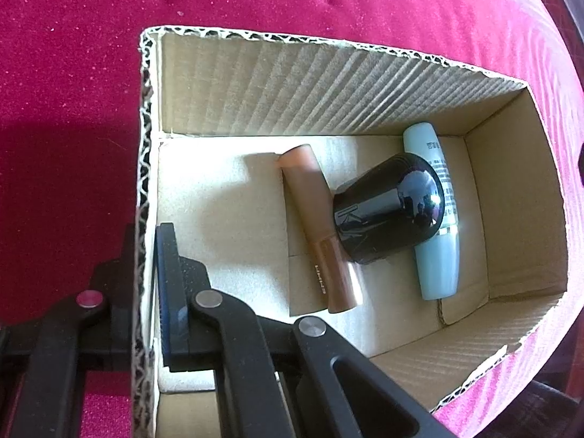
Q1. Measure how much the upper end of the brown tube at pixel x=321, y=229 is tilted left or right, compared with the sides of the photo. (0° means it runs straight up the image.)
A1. left by 17°

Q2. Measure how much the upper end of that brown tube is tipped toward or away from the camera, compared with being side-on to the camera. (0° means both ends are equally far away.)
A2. away by 2°

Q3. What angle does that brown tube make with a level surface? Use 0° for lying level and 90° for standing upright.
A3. 3°

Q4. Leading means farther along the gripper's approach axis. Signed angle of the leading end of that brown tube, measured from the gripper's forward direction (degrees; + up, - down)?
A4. 50

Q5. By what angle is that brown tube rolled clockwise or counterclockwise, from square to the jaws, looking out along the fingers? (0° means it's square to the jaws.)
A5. counterclockwise by 16°

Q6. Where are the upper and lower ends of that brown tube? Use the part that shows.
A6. x=293, y=148 and x=343, y=311

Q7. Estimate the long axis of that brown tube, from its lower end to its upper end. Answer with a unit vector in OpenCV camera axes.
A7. (-0.32, -0.94, 0.09)

